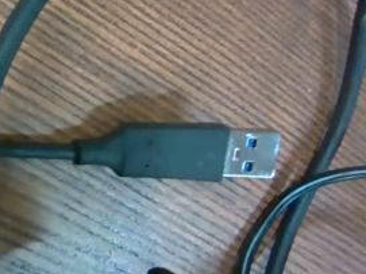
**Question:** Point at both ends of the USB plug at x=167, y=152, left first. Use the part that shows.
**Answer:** x=74, y=150 and x=279, y=155

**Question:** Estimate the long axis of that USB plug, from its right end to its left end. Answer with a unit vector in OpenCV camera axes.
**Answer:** x=-0.92, y=-0.02, z=-0.39

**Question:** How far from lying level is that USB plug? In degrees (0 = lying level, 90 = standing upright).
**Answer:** 20°

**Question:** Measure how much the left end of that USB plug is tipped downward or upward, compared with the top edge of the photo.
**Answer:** up by 2°

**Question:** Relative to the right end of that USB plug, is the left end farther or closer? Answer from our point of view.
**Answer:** closer

